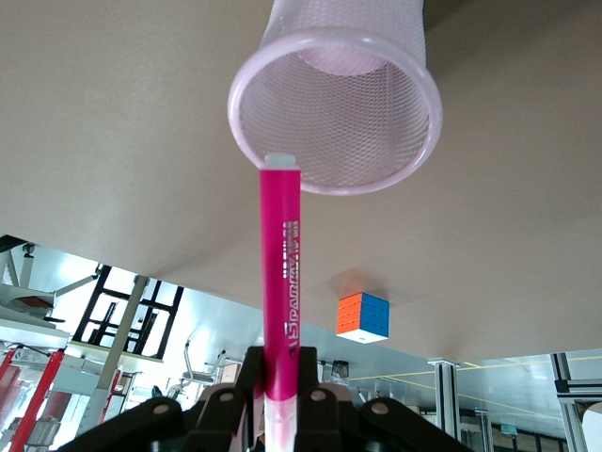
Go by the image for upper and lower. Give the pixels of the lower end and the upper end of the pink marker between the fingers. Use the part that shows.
<280, 451> and <281, 154>
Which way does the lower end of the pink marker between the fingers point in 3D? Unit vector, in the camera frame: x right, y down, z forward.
[-0.02, 0.97, 0.24]
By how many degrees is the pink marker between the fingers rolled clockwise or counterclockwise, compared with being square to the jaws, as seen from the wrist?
clockwise by 2 degrees
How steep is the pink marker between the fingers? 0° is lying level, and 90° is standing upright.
46 degrees
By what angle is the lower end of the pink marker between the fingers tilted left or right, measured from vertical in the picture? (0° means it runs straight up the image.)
0 degrees
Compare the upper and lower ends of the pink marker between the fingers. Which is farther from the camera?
lower
